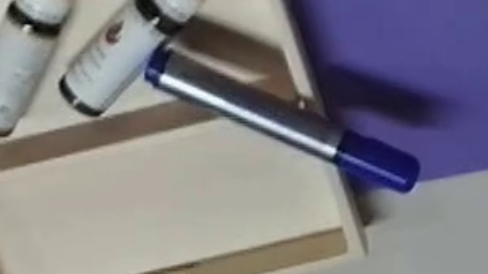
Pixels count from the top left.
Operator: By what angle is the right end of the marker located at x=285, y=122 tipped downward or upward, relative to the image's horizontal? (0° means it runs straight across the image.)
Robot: downward by 25°
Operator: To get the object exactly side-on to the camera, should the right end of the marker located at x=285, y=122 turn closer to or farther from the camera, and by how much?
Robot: turn it closer to the camera by 3°
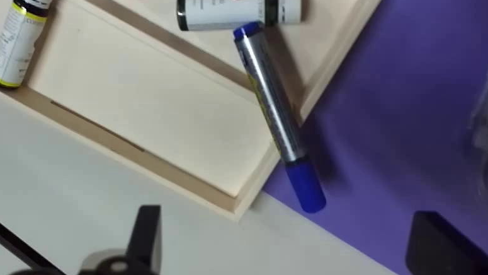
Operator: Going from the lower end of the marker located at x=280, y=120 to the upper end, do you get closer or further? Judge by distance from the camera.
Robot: closer
